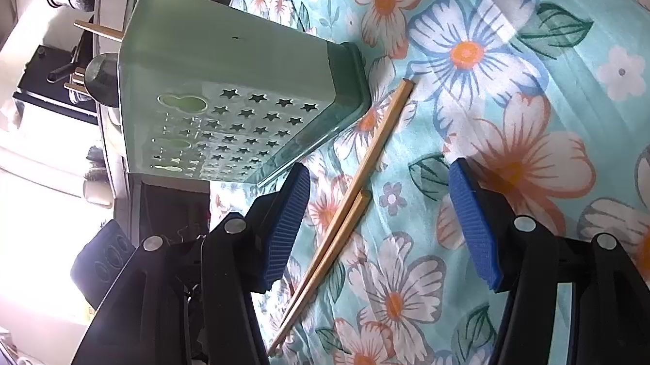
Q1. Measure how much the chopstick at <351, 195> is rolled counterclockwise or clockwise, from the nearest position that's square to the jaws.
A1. CW by 25°

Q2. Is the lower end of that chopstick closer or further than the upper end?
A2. Further

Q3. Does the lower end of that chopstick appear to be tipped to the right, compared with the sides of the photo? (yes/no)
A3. No

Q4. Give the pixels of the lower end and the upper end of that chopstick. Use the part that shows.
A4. <290, 306> and <410, 80>

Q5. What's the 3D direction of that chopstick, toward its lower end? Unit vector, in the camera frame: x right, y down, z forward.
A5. x=-0.37, y=0.79, z=0.49

